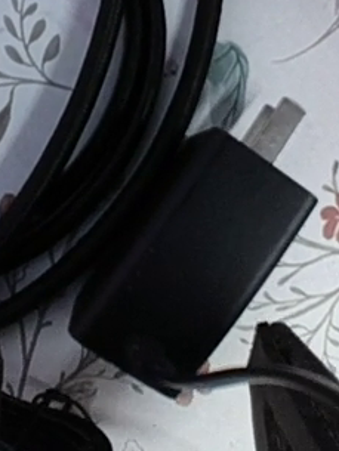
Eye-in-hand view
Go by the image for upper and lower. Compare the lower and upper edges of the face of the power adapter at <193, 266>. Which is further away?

Lower.

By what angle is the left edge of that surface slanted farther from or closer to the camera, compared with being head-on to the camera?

Closer by 8°.

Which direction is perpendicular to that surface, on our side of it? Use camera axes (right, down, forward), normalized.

[0.09, 0.11, -0.99]

